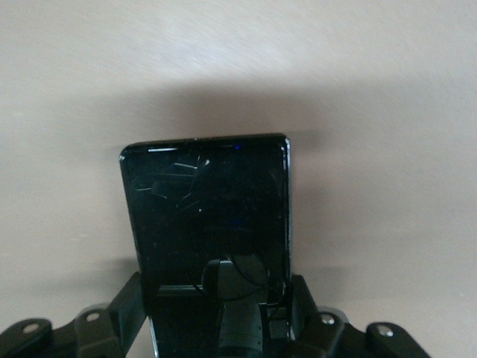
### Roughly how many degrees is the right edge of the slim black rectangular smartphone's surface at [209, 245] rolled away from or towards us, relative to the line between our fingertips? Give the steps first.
Normal (right, down, forward): x=-0.06, y=0.25, z=-0.97
Line between the fingertips: x=1.00, y=-0.01, z=0.00
Result: Towards us by 3 deg

